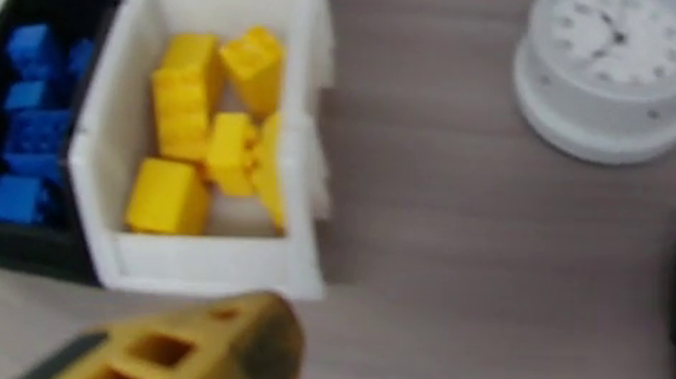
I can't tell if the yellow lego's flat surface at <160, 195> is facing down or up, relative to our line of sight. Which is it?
up
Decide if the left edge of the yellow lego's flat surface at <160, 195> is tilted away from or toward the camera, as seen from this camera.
away
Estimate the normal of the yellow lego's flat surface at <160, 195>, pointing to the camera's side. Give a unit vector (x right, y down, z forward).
[-0.11, -0.50, -0.86]
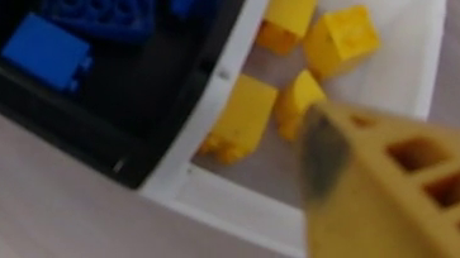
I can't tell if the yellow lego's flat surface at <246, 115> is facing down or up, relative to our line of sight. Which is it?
up
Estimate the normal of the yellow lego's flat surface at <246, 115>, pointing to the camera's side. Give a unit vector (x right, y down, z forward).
[0.36, -0.19, -0.91]
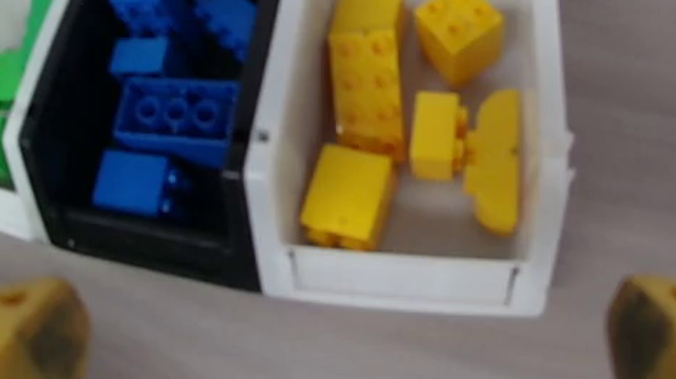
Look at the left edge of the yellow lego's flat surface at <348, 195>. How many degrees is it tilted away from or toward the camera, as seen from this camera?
away by 9 degrees
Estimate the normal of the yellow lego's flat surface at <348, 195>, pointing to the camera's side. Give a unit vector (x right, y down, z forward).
[-0.16, -0.28, -0.95]
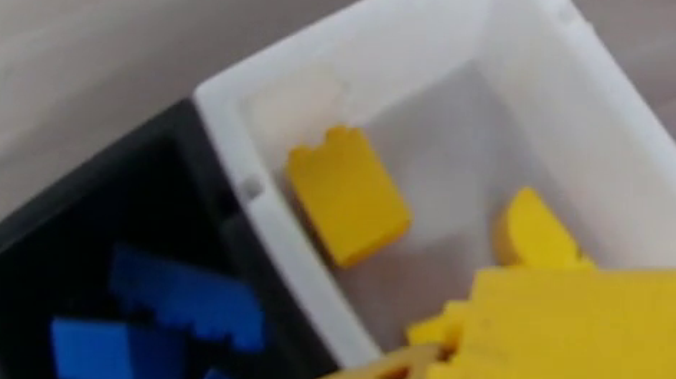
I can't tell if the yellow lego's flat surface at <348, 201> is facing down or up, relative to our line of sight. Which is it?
up
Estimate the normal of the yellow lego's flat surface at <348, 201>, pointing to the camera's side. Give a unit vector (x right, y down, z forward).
[-0.11, -0.22, -0.97]
